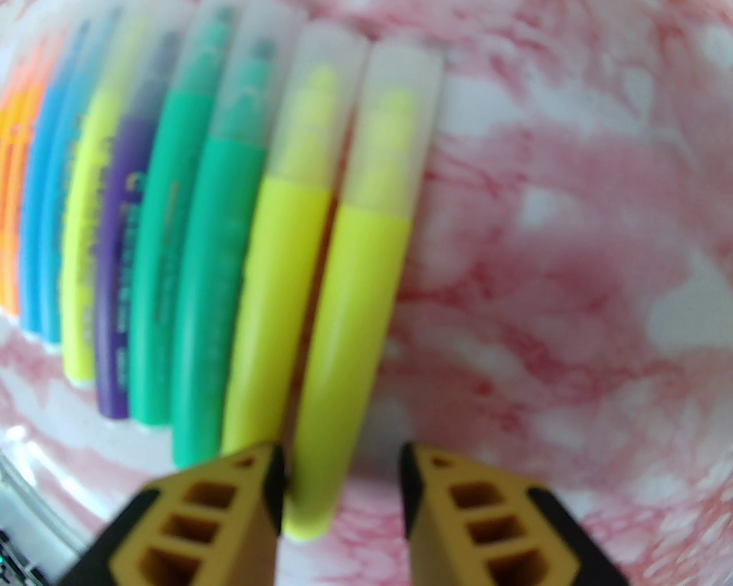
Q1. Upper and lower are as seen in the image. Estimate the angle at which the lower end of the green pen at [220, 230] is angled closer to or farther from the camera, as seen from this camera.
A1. farther by 7 degrees

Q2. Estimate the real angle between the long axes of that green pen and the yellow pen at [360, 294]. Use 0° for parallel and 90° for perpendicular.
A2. 2 degrees

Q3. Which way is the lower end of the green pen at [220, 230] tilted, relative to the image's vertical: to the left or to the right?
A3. left

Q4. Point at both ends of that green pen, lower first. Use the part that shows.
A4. [199, 469] and [278, 0]

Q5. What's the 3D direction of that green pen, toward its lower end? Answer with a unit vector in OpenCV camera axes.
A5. [-0.20, 0.96, 0.17]

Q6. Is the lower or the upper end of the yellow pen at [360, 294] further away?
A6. lower

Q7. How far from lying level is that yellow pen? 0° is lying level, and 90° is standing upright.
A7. 7 degrees

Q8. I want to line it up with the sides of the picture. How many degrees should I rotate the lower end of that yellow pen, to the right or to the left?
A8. turn it right by 13 degrees

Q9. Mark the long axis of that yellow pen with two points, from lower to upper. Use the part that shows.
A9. [299, 540] and [415, 44]

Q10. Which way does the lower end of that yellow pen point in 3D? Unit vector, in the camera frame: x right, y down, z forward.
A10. [-0.23, 0.96, 0.14]

